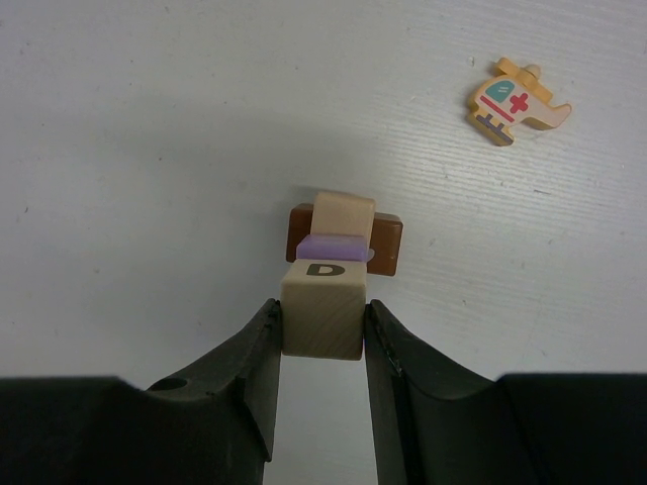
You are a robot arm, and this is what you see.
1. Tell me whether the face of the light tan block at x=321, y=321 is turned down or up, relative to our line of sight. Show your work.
Normal (right, down, forward): x=-0.06, y=0.19, z=-0.98
Result: Down
